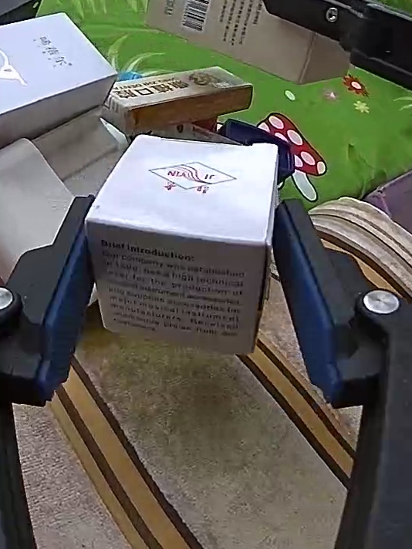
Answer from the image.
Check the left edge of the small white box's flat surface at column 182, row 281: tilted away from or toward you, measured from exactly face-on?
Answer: Away from me.
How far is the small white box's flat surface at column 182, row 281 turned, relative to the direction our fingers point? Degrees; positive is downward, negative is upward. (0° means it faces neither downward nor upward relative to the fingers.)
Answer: 8
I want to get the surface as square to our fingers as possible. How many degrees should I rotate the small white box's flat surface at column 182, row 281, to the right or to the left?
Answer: Turn it 11 degrees to the right.
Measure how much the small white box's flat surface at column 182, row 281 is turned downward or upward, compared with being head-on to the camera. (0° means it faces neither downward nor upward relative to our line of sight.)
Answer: 47 degrees downward.
